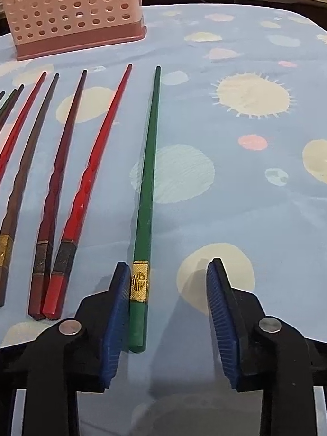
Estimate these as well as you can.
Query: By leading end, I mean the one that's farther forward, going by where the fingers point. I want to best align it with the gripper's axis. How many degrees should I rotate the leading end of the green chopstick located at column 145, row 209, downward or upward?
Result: turn it 34 deg downward
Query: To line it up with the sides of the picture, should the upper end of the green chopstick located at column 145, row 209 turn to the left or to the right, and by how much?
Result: turn it 4 deg to the left
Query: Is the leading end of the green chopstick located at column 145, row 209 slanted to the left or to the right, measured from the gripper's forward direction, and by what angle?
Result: 1 deg to the right
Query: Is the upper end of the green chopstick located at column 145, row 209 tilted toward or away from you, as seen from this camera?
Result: away from me
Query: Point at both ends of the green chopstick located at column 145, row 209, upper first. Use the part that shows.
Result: column 158, row 65 and column 136, row 352
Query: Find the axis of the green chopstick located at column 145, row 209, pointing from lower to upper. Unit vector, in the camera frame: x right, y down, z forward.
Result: (0.02, -0.80, 0.60)
